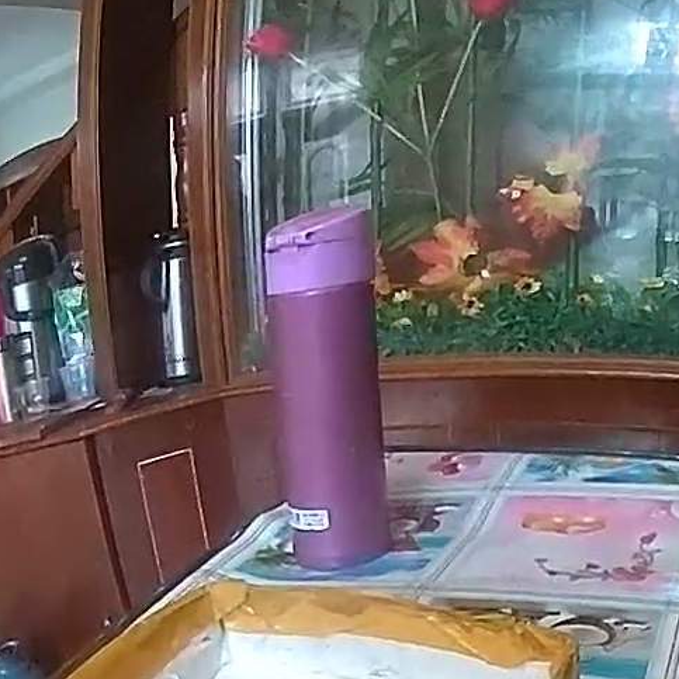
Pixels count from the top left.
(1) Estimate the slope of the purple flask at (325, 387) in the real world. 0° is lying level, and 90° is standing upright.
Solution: 90 deg
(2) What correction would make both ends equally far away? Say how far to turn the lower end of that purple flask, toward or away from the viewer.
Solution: turn it toward the viewer by 9 deg
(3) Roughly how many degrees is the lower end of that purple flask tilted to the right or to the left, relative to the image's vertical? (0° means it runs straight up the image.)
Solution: to the right by 4 deg
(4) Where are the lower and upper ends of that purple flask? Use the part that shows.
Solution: (343, 567) and (317, 210)
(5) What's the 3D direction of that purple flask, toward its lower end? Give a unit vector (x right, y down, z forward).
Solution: x=0.10, y=0.99, z=0.10
